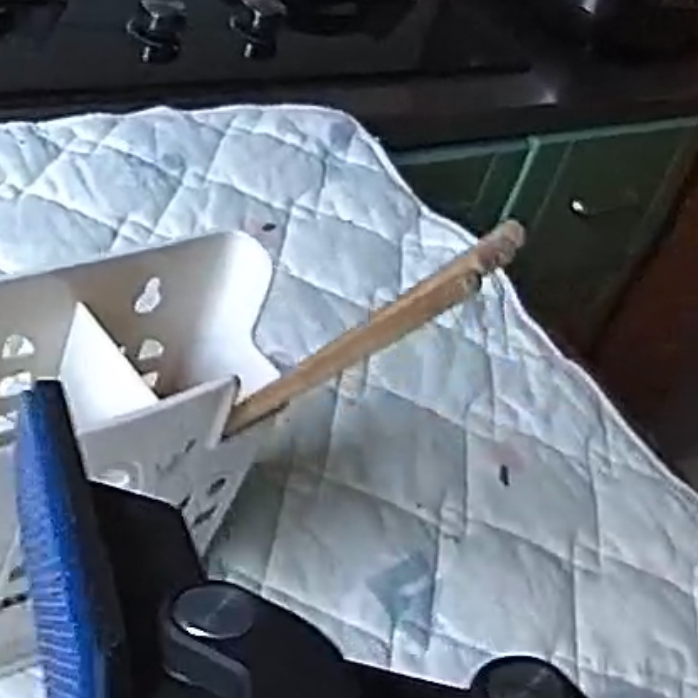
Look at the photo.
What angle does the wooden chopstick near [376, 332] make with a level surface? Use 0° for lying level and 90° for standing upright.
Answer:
64°.
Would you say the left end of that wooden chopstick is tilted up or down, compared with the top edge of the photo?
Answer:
Down.
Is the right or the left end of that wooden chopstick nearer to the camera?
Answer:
The right end.
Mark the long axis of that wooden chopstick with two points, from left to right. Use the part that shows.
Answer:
[221, 427] and [525, 232]
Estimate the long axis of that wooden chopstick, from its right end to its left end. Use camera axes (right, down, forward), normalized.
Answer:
[-0.63, 0.38, 0.68]
